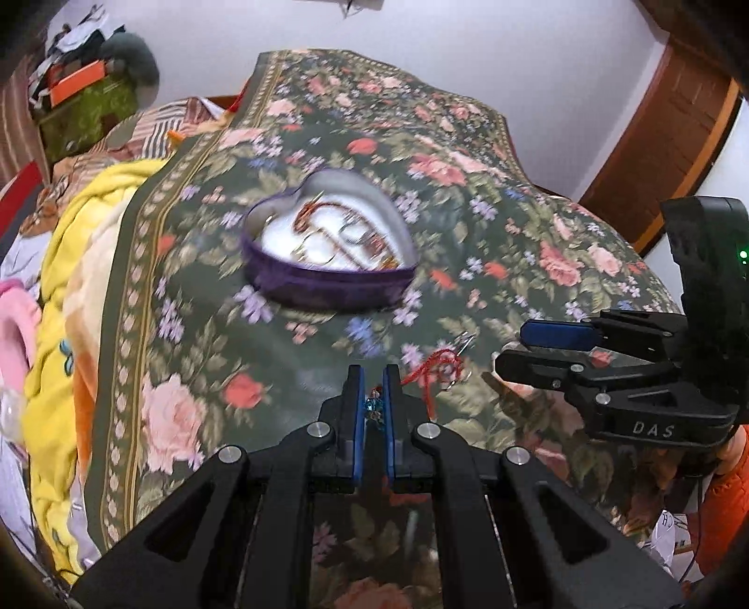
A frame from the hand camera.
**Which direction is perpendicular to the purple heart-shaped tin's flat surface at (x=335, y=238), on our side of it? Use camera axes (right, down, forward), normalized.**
(0.25, -0.53, -0.81)

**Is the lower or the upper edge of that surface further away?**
Upper.

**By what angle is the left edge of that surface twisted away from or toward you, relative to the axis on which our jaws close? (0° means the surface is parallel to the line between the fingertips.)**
14° toward.

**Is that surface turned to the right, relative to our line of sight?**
Yes.

